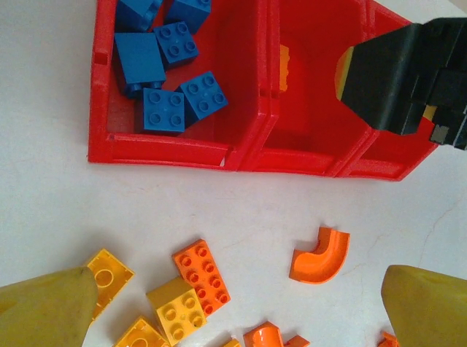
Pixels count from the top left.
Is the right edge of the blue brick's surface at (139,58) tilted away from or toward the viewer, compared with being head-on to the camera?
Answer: away from the viewer
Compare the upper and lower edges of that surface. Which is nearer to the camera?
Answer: the lower edge
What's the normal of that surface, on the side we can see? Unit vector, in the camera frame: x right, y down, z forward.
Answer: (0.48, -0.07, -0.88)
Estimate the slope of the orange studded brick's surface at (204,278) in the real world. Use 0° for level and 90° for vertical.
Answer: 1°
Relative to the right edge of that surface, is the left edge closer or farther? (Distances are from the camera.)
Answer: closer
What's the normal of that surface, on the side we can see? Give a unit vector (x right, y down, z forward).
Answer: (0.48, -0.08, -0.87)
